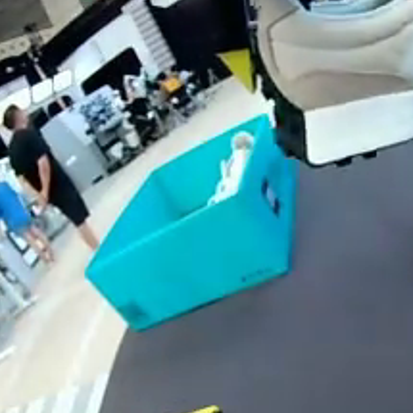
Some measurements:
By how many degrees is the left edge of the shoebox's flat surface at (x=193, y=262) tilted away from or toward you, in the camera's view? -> Away by 14°.
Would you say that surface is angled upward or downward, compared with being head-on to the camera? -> Down.
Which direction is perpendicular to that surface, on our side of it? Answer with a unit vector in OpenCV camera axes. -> (-0.18, 0.51, -0.84)
